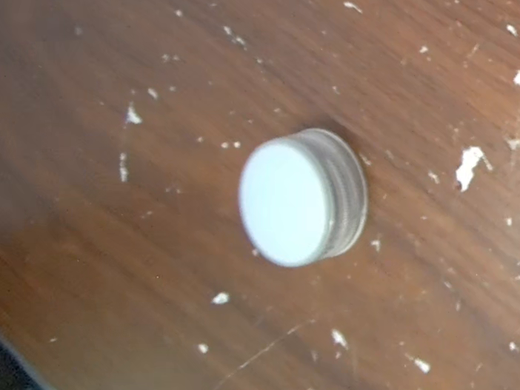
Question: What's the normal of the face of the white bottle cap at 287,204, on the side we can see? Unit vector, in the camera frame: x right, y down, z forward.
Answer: [-0.80, 0.18, -0.58]

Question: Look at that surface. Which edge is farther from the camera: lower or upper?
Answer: Lower.

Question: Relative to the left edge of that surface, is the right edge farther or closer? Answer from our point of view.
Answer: Closer.

